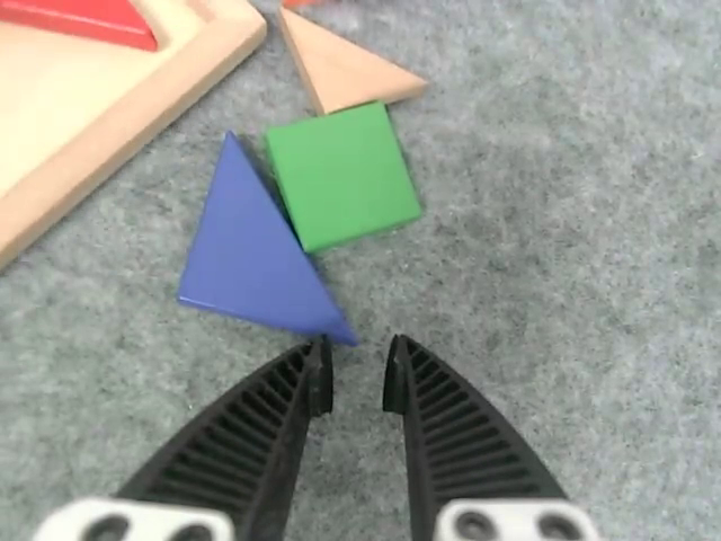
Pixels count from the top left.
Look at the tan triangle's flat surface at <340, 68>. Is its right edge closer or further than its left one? Further
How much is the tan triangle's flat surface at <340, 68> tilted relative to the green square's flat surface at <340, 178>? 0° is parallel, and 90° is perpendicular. 4°
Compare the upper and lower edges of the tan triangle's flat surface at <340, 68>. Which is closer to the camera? Lower
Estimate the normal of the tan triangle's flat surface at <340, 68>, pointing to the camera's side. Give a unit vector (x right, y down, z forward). (0.21, -0.18, -0.96)
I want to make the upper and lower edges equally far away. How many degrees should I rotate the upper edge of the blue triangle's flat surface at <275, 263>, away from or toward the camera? Turn it 8° toward the camera
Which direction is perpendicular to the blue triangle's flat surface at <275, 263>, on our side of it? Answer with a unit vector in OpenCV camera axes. (0.18, -0.12, -0.98)
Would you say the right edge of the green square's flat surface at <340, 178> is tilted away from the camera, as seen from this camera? Yes
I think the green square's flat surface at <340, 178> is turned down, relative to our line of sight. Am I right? No
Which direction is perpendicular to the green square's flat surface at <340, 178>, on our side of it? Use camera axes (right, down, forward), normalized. (0.20, -0.11, -0.97)
